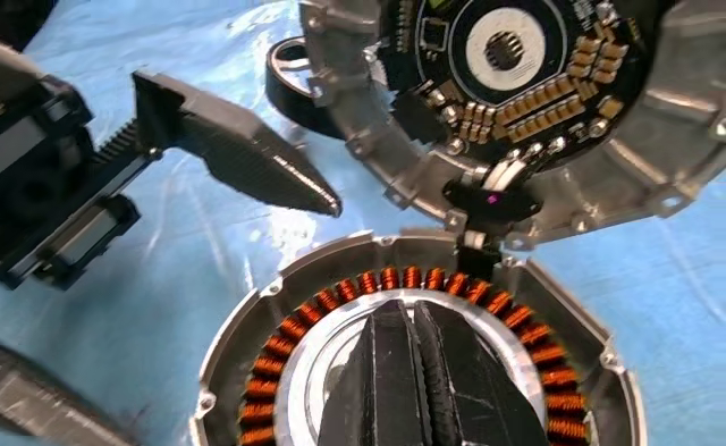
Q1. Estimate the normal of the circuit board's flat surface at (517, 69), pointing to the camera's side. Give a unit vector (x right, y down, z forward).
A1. [-0.45, 0.56, -0.69]

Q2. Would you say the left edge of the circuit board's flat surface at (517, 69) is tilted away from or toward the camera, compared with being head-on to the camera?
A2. away

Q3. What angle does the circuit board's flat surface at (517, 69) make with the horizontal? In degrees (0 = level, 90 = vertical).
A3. 84 degrees

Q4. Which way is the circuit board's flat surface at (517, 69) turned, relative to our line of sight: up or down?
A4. down

